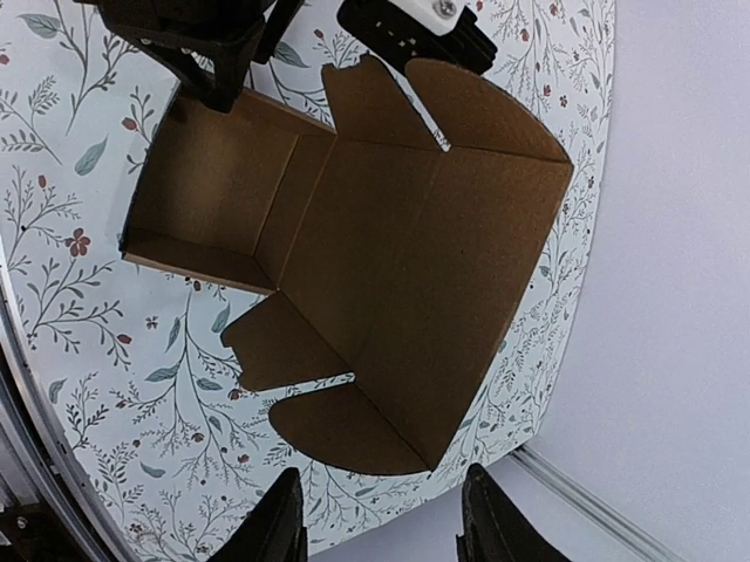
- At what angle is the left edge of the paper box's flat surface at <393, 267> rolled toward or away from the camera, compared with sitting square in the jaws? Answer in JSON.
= {"direction": "away", "degrees": 48}
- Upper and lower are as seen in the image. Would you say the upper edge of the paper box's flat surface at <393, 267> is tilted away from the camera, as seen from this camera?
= Yes
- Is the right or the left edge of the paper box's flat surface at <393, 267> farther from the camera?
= Left
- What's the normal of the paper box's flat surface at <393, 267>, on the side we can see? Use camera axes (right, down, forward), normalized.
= x=-0.76, y=-0.20, z=-0.62
